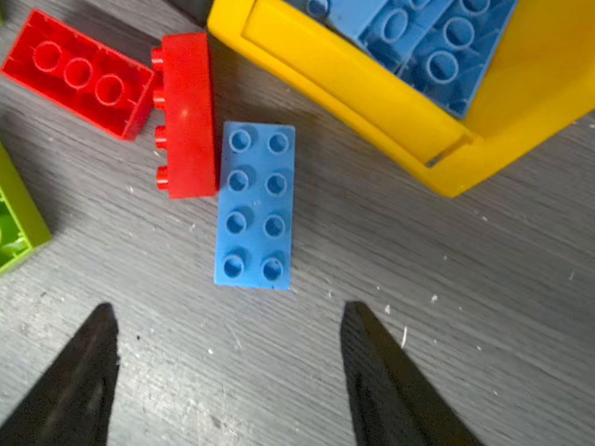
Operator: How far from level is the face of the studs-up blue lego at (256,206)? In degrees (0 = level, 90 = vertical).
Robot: 1°.
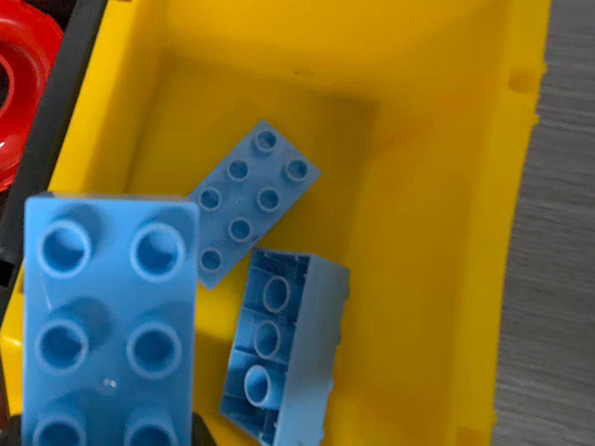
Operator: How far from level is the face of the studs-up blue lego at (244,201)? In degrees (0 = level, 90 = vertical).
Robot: 2°.
